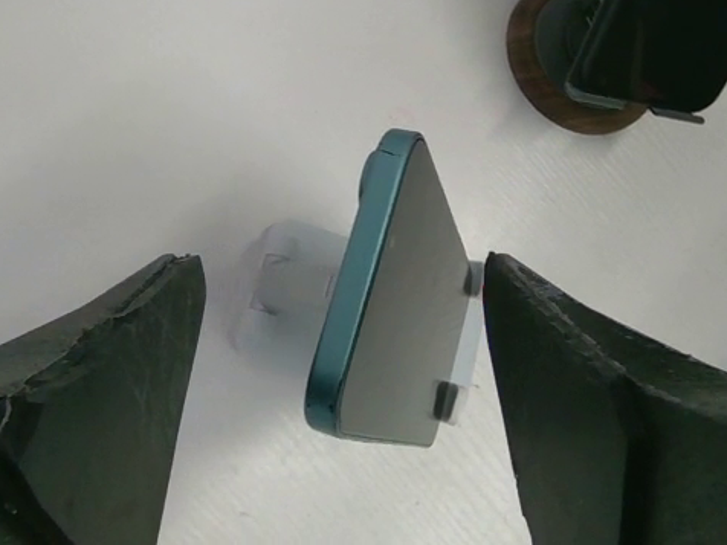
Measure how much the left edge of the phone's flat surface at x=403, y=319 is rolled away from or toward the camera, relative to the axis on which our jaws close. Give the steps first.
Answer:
Normal (right, down, forward): (0.93, 0.22, -0.30)
Line between the fingertips: (1.00, 0.00, 0.02)
Result: 67° toward
